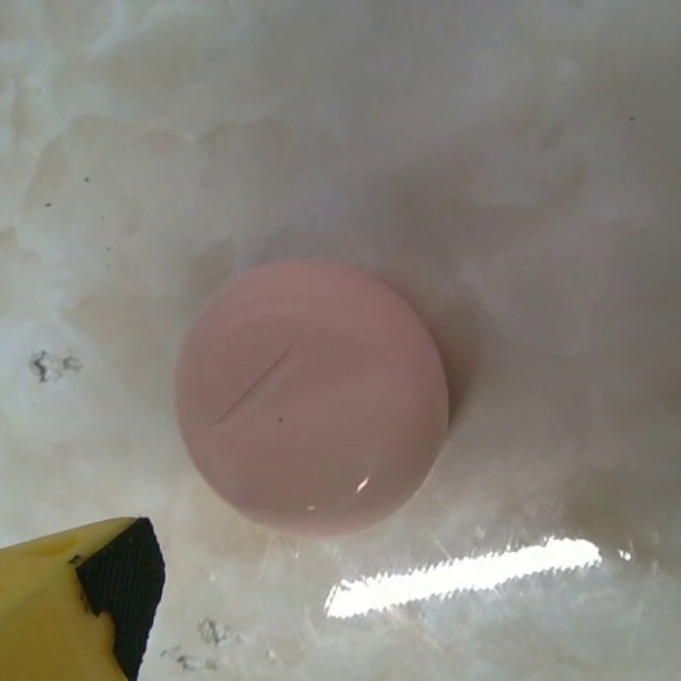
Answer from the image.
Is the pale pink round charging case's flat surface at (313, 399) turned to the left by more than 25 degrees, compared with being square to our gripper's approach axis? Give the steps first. Normal (right, down, forward): (-0.39, 0.16, -0.91)
Fingers: (0.14, -0.46, 0.88)
Result: No.
